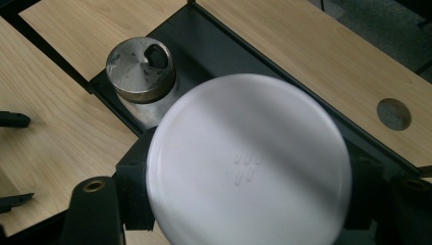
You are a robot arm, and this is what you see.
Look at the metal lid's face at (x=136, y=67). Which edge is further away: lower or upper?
upper
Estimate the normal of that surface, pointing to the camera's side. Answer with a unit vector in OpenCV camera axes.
(0.08, -0.32, -0.94)
